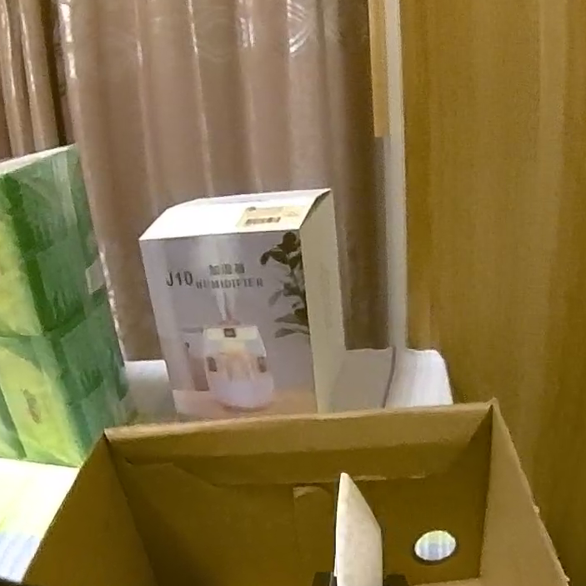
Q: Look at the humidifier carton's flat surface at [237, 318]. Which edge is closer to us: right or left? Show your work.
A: Normal (right, down, forward): (-0.24, 0.36, -0.90)
Result: Right
